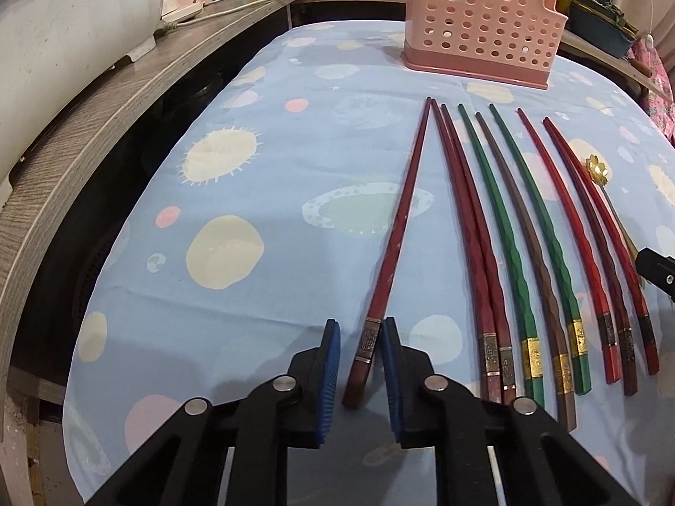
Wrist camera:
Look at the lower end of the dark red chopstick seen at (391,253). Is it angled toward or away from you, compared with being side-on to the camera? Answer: toward me
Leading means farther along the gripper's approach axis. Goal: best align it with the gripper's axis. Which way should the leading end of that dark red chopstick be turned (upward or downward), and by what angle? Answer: turn it downward by 43°
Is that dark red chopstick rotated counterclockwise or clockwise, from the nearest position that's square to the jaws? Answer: clockwise
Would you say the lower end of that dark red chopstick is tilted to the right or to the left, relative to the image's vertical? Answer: to the left
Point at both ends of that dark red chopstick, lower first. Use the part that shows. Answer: (348,408) and (428,97)
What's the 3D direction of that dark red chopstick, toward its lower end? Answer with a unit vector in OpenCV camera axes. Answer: (-0.31, 0.83, -0.47)
